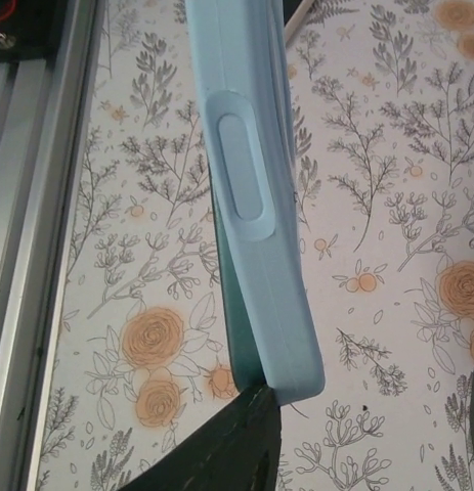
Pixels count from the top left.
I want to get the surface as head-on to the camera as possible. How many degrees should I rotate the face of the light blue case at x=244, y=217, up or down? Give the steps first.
Normal (right, down, forward): x=-0.07, y=0.17, z=-0.98
Result: turn it up by 7 degrees
